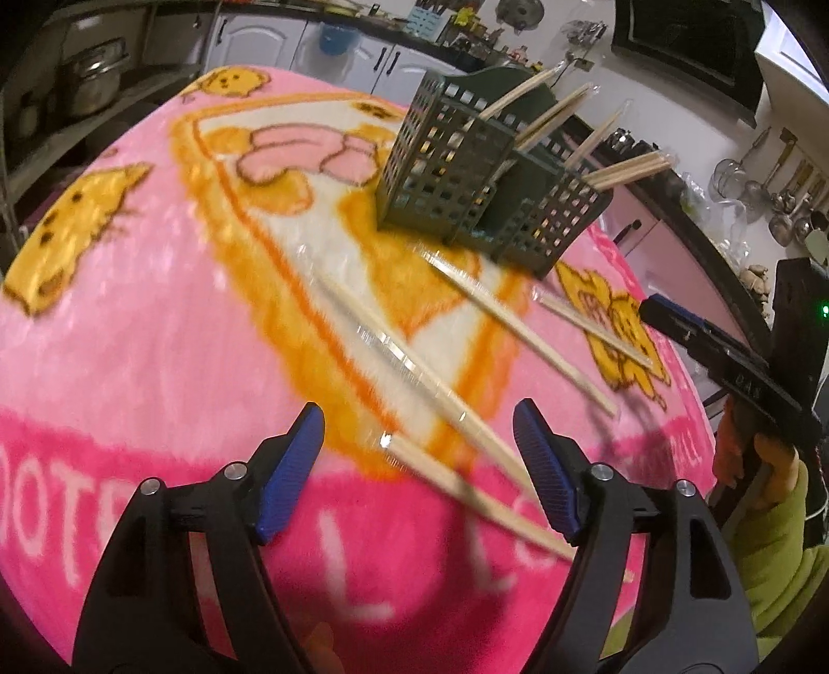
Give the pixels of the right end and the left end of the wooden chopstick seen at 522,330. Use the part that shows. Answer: 616,414 and 422,251
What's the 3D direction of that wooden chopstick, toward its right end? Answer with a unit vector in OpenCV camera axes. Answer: x=0.78, y=0.62, z=-0.04
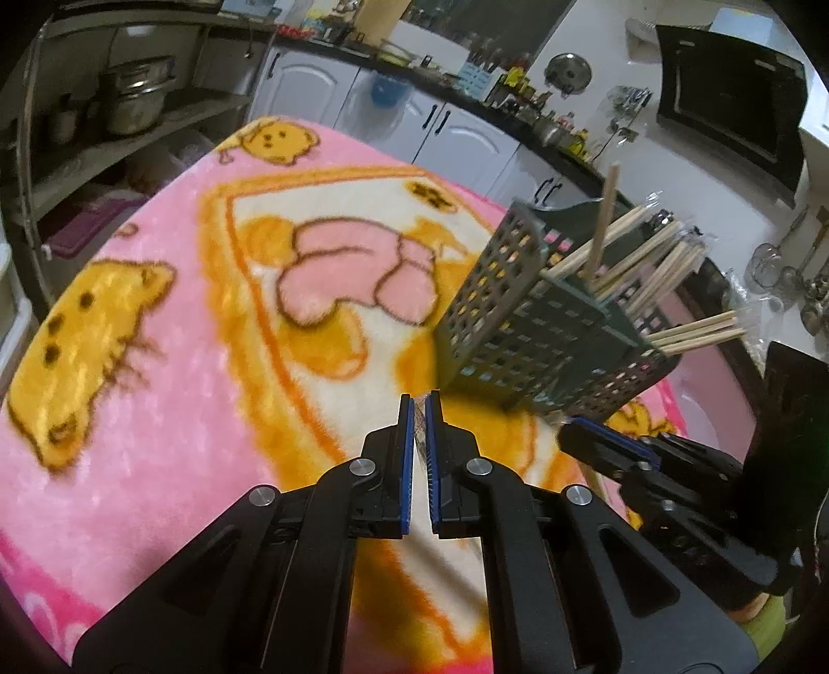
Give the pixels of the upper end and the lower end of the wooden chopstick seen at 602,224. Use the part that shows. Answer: 615,162 and 586,286
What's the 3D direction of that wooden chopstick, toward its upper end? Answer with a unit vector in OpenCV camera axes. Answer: x=0.09, y=-0.84, z=-0.53
